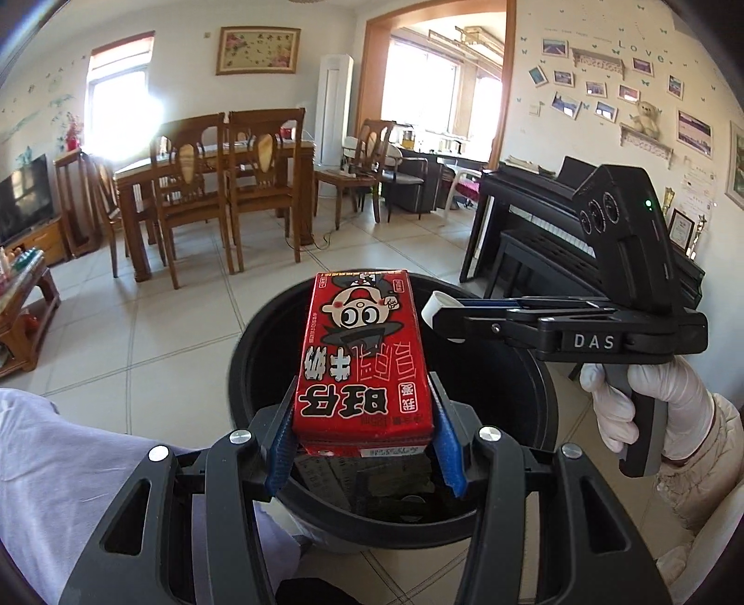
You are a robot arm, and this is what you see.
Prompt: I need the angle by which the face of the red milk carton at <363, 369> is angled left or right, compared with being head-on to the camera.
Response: 5° left.

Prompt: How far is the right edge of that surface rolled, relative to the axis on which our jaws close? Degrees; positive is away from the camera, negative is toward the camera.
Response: -5

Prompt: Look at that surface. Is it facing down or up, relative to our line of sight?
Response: Up.

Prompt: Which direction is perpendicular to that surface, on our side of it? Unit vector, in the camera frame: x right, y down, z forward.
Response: (-0.05, -0.69, -0.72)

